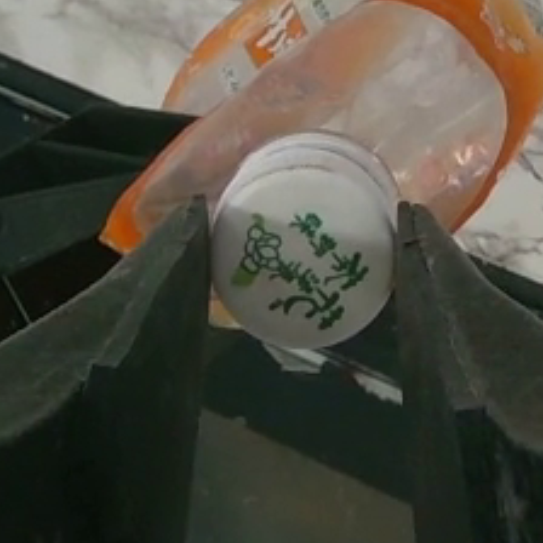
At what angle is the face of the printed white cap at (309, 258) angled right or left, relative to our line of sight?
4 deg left.

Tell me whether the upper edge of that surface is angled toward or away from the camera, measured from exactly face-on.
Toward the camera.

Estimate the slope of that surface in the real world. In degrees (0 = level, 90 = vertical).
19 deg.

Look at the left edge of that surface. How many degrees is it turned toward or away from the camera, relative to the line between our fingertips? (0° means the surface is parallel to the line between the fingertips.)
1 deg away from the camera.

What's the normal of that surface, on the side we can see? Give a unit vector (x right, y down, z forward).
x=-0.11, y=0.34, z=-0.94

